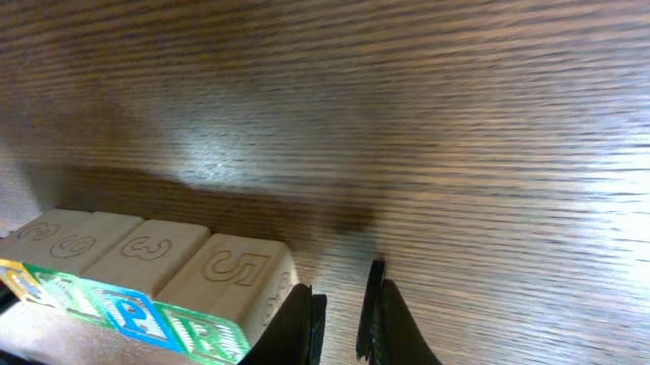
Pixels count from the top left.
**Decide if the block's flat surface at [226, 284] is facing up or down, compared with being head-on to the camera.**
up

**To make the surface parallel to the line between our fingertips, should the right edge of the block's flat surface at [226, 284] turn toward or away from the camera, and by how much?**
turn it away from the camera by 7 deg

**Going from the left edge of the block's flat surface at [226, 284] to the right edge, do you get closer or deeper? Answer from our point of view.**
closer

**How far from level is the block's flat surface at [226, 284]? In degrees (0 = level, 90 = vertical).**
88 deg

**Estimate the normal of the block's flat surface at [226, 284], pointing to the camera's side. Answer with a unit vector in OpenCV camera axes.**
(-0.12, -0.83, -0.55)

